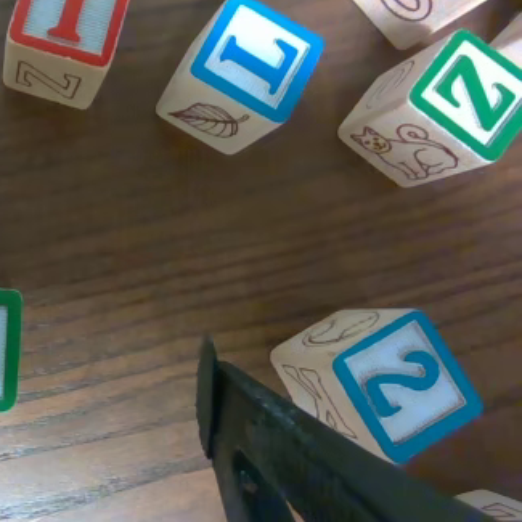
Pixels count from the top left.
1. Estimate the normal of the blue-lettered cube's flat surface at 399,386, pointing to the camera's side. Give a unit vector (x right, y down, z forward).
(0.46, -0.11, -0.88)
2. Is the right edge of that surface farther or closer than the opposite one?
farther
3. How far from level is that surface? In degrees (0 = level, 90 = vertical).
1 degree
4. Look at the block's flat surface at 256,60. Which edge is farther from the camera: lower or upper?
upper
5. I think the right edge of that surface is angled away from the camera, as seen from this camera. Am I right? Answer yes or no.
yes
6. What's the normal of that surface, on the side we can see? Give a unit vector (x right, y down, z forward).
(0.47, -0.11, -0.88)
